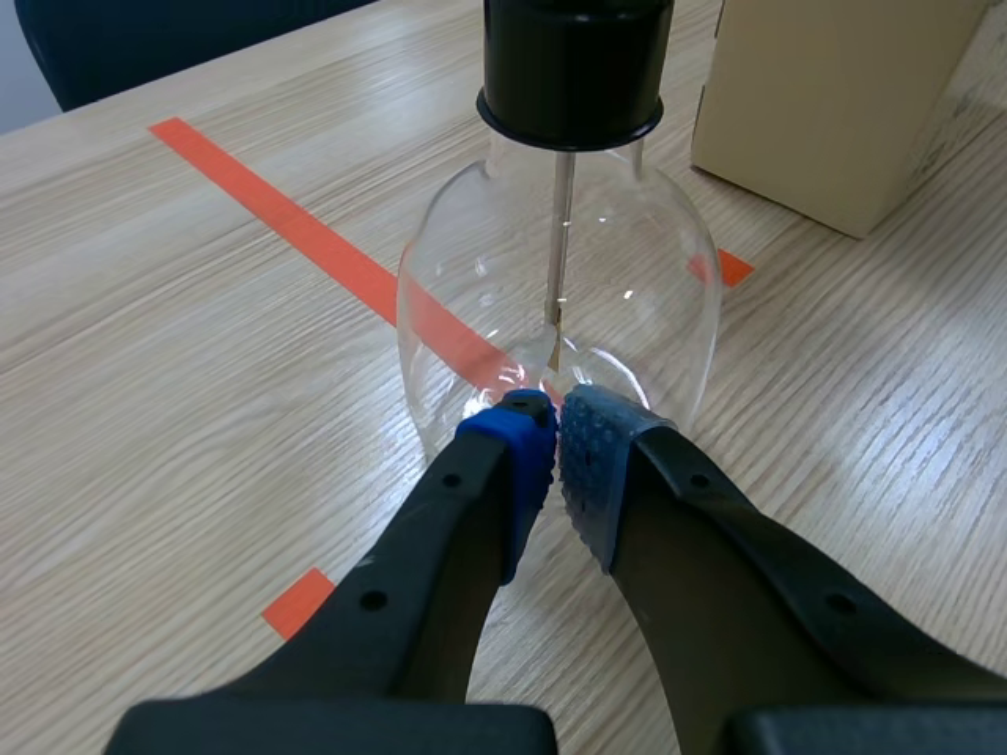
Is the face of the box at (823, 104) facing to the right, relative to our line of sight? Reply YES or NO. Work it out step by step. Normal (right, down, forward): [-0.72, 0.52, -0.46]
Result: NO
